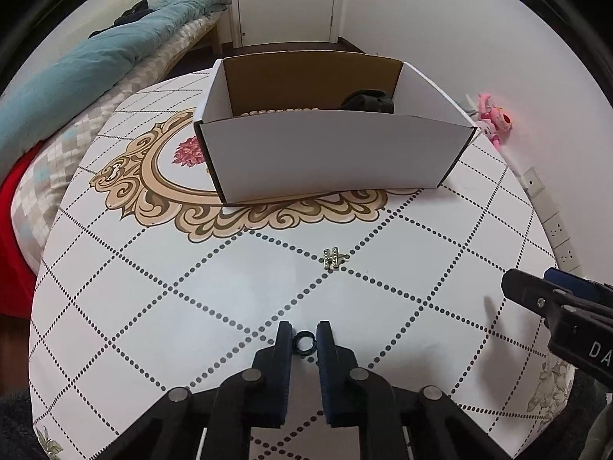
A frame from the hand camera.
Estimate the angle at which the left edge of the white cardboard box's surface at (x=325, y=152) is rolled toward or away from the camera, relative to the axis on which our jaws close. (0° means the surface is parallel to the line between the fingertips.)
9 degrees toward.
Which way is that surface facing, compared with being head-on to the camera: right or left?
Right.
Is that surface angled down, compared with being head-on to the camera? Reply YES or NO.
YES
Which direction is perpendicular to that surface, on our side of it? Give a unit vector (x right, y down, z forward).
(0.17, 0.85, -0.50)
